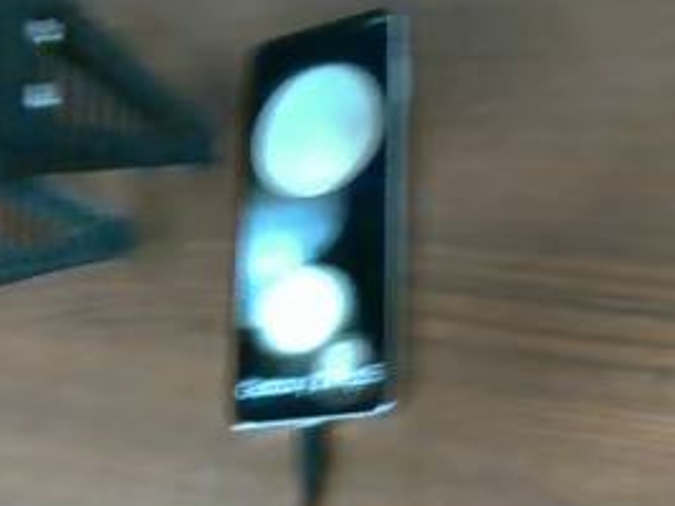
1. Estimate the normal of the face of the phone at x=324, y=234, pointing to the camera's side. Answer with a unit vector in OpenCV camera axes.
(-0.53, -0.35, -0.77)
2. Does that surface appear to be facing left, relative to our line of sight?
yes
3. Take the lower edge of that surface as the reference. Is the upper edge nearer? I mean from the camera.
no
